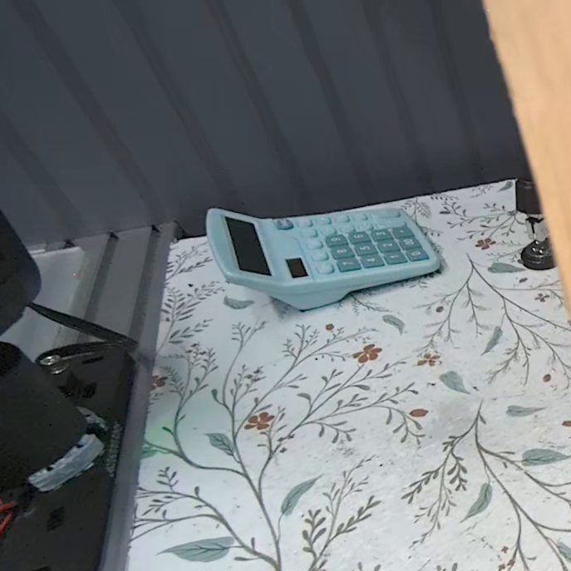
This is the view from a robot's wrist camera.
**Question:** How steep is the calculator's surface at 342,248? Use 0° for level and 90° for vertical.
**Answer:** 8 degrees

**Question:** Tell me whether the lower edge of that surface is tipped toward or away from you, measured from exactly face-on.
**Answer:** toward

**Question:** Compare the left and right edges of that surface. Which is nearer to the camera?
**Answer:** right

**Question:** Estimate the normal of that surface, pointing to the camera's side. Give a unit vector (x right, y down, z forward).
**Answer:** (-0.21, -0.86, -0.47)

